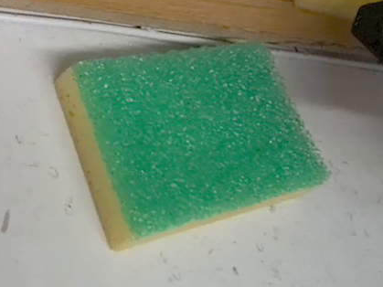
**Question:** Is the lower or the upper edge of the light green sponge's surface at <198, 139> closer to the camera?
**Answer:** lower

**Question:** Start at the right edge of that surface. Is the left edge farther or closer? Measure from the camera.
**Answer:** closer

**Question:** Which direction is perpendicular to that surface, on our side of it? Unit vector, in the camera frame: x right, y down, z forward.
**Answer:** (0.63, -0.38, -0.68)

